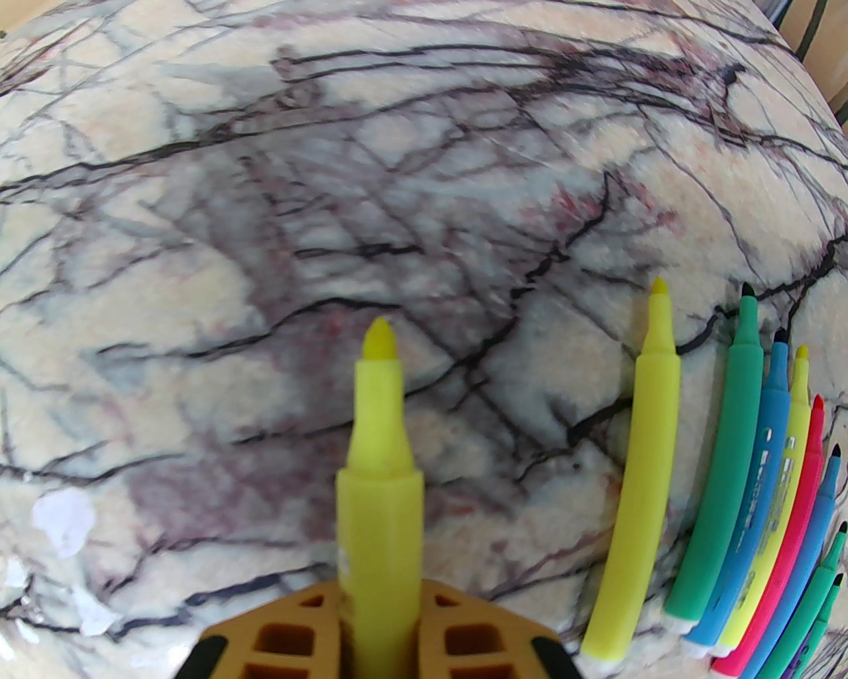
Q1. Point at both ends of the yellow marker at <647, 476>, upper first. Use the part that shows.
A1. <655, 278> and <601, 664>

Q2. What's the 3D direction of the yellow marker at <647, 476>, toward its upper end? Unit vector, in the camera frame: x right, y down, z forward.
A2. (0.13, -0.97, 0.22)

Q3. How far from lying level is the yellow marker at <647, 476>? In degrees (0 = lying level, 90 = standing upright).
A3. 0°

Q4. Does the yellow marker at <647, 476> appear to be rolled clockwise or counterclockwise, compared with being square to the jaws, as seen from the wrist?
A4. Clockwise

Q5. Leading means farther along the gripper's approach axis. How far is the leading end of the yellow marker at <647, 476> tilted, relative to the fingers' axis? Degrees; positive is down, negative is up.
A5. -51

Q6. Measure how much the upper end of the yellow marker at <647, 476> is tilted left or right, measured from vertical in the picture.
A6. 8° right

